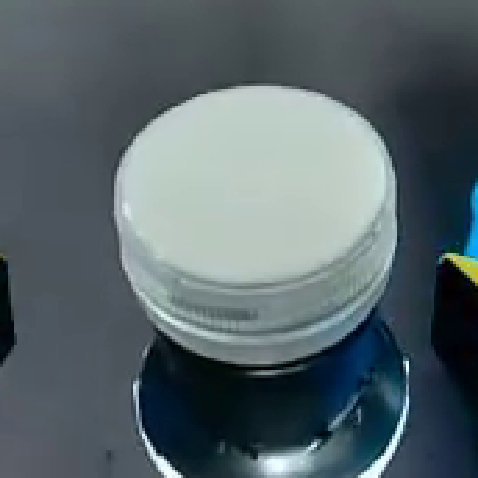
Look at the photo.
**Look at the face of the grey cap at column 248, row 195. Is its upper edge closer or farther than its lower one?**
Farther.

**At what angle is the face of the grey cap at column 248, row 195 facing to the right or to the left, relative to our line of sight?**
6 deg to the left.

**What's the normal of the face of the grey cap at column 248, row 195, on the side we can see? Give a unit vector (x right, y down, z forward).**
[-0.09, -0.55, -0.83]

